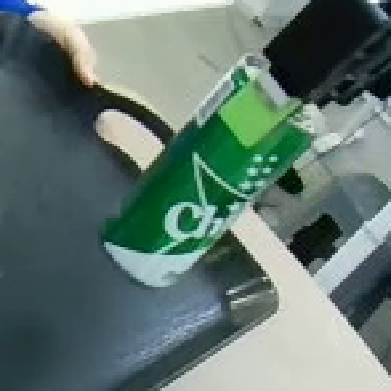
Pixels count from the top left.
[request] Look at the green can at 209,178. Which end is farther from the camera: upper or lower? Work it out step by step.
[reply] Ends: lower 126,271; upper 290,85
Axis, upper to lower (right, down, forward): x=-0.53, y=0.59, z=0.61
Result: lower
